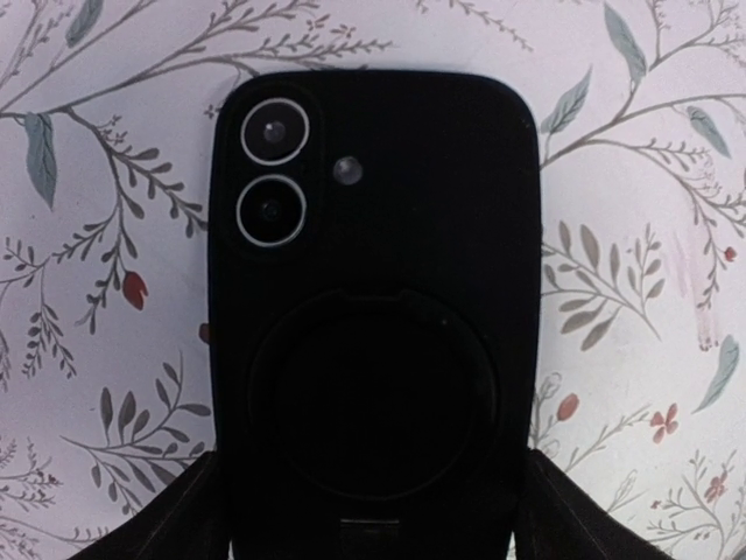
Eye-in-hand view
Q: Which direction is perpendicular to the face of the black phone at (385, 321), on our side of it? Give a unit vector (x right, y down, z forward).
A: [0.01, 0.01, -1.00]
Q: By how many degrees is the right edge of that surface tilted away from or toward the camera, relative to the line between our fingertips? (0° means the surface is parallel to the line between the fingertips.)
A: Away by 1 degree.
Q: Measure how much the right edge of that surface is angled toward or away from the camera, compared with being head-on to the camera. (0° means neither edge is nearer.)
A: Away by 3 degrees.
